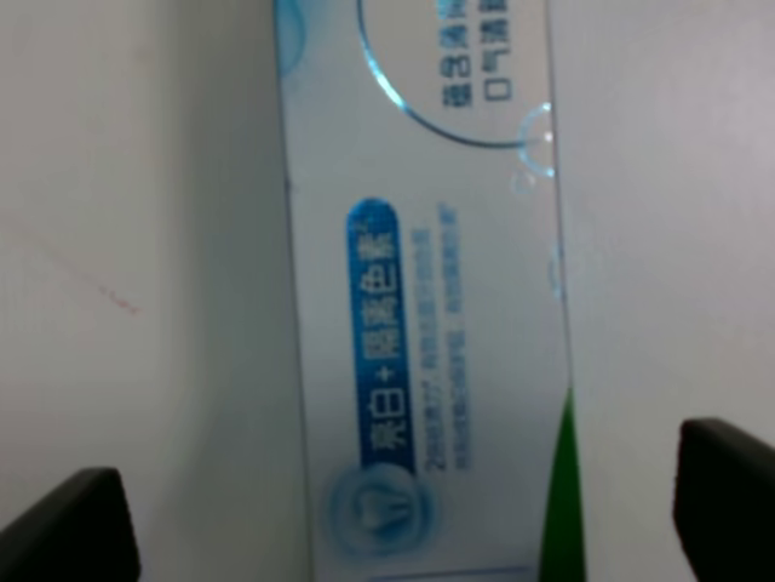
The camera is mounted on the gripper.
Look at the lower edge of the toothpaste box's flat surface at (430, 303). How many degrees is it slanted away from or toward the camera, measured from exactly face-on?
away from the camera by 3 degrees
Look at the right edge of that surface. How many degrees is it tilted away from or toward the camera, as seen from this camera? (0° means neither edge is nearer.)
away from the camera by 4 degrees
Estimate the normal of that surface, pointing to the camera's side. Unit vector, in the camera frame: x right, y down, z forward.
x=0.01, y=0.03, z=-1.00
